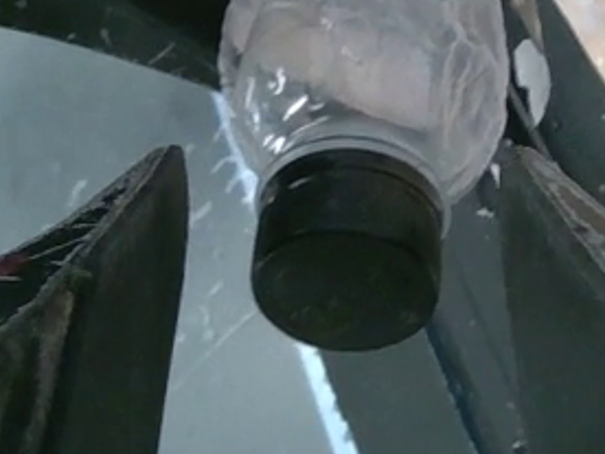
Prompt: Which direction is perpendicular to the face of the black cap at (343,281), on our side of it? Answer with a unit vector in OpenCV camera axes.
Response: [-0.12, 0.68, -0.73]

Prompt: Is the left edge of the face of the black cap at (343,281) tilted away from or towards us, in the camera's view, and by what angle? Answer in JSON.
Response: {"direction": "away", "degrees": 7}

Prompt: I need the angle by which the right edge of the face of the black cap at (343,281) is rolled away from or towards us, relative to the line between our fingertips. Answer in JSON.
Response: {"direction": "towards", "degrees": 4}

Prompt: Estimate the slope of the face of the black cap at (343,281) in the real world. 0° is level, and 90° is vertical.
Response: 58°

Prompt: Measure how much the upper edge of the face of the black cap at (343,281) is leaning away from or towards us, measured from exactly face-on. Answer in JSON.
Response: {"direction": "towards", "degrees": 46}

